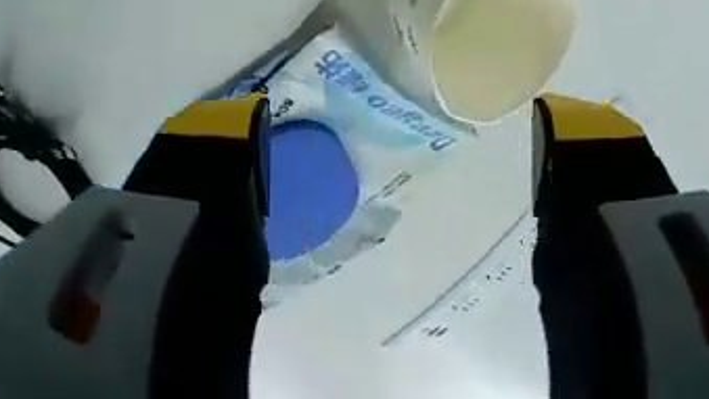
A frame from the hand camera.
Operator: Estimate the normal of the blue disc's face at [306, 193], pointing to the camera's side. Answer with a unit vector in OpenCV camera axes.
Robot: x=0.22, y=0.59, z=-0.77
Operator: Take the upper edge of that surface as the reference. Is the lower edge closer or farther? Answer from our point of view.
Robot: farther
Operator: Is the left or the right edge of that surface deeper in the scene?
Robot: right
